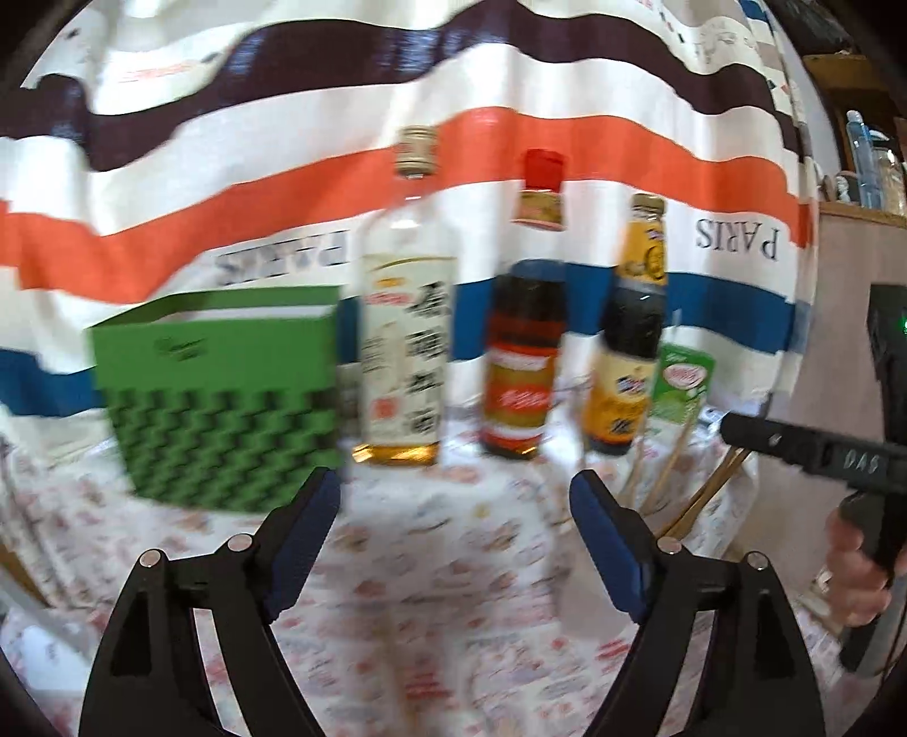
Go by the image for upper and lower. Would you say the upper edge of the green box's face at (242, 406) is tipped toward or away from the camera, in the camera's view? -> Toward
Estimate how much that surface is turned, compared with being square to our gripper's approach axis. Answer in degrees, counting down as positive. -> 7
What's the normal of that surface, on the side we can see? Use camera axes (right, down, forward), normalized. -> x=0.24, y=0.35, z=-0.91
